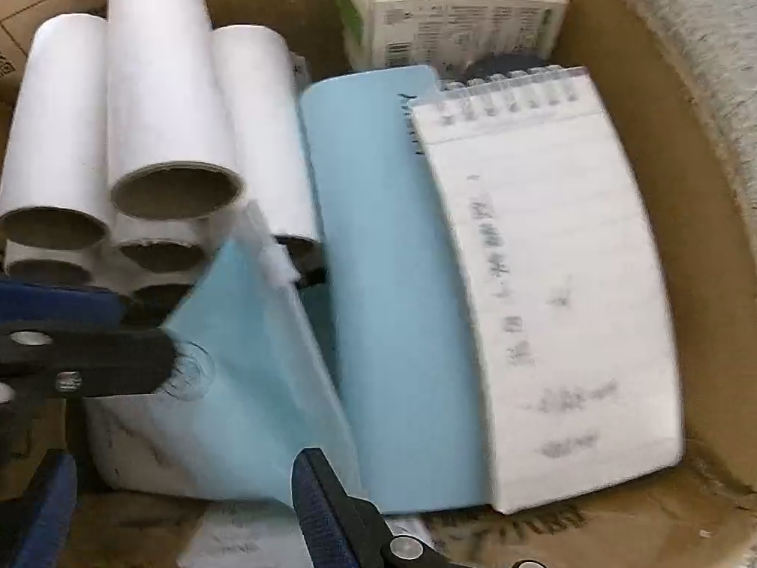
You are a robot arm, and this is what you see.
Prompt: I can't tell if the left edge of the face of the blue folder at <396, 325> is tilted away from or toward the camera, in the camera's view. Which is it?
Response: Away.

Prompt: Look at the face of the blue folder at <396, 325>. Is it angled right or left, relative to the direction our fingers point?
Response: Left.

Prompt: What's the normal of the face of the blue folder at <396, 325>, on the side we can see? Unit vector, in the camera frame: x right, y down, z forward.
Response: [-0.27, -0.14, -0.95]

